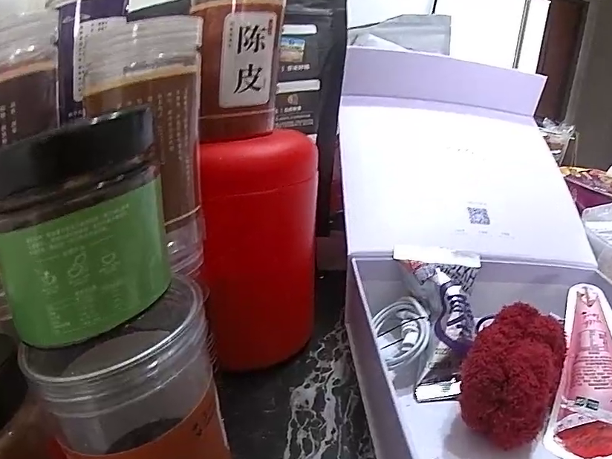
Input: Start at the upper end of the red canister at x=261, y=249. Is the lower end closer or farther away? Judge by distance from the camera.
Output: Farther away.
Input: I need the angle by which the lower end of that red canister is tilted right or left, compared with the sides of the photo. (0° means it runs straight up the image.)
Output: 0 deg.
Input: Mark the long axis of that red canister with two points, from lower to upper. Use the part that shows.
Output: x=265, y=368 and x=265, y=130
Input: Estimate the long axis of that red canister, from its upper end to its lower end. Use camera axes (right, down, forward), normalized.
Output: x=-0.03, y=0.95, z=0.30
